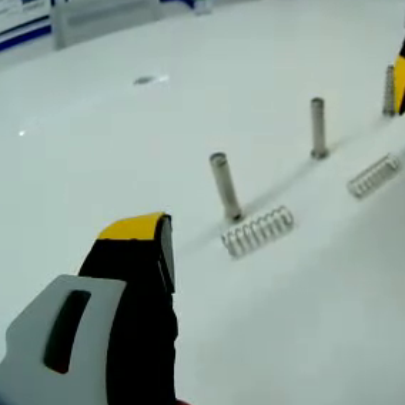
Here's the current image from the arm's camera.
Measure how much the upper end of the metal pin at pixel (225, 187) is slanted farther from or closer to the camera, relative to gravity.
0 degrees

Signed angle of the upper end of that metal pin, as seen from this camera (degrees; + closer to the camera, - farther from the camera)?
42

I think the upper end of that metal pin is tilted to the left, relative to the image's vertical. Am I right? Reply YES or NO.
YES

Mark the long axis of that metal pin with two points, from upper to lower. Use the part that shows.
(216, 152) and (236, 221)

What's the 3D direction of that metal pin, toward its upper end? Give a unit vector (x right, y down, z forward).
x=-0.24, y=-0.69, z=-0.69

